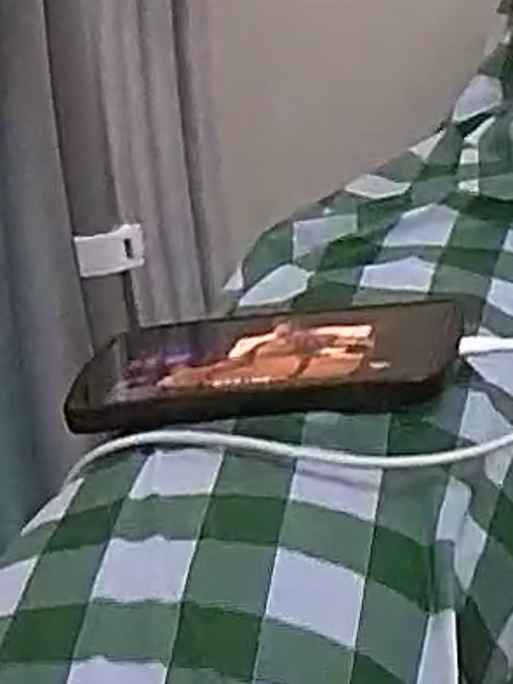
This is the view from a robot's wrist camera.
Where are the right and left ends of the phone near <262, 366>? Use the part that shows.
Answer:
<463, 348> and <63, 392>
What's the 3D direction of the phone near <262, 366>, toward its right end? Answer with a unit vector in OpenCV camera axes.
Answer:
[0.97, -0.06, -0.22]
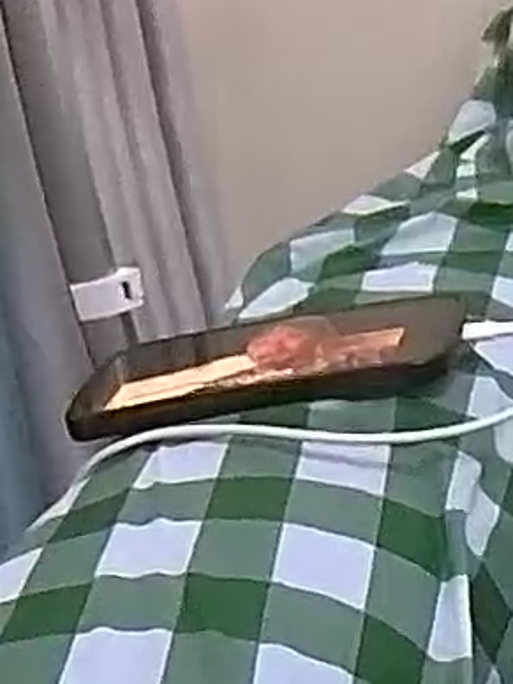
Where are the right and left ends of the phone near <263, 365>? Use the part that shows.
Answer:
<466, 335> and <63, 406>
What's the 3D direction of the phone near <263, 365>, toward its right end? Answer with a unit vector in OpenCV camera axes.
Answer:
[0.96, -0.13, -0.24]
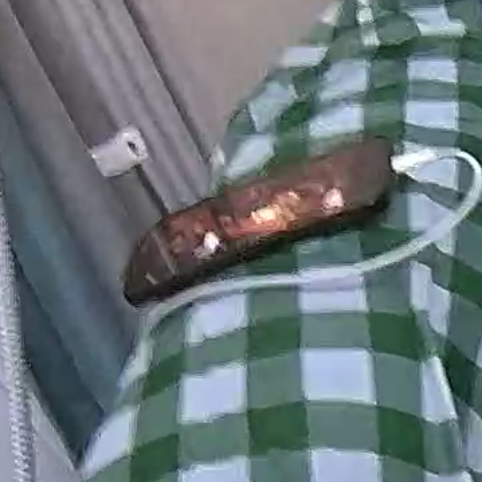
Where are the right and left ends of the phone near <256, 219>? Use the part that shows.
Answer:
<397, 163> and <118, 281>
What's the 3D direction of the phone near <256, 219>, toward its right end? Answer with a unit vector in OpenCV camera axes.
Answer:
[0.91, -0.35, -0.22]
